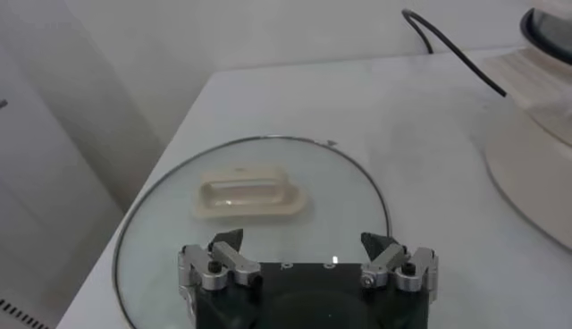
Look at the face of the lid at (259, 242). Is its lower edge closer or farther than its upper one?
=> Closer.
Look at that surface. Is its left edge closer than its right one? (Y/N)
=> N
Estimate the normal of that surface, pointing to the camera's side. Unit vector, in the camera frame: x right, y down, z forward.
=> x=-0.10, y=-0.74, z=-0.67
